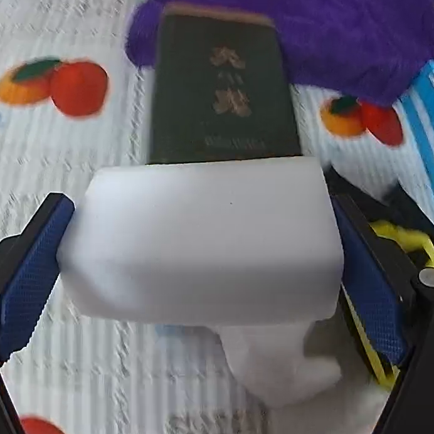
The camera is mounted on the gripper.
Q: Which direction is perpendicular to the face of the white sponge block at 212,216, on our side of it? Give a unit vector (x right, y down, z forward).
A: x=-0.02, y=-0.63, z=-0.78
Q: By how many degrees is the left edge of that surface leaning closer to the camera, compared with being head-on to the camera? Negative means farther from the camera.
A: -2
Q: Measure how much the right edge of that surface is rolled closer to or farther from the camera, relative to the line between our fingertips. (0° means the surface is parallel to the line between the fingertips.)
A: 4° closer to the camera
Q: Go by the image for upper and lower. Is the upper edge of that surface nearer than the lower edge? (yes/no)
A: no
